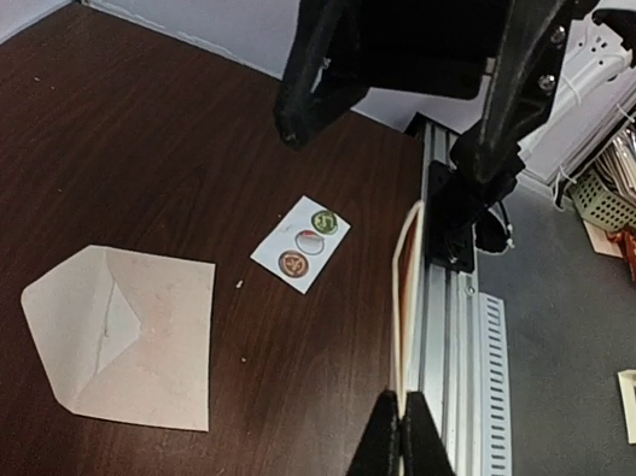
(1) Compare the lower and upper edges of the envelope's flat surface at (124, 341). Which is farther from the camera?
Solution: The upper edge
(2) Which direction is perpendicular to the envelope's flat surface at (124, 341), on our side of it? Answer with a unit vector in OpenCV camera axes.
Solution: [0.29, -0.57, -0.77]
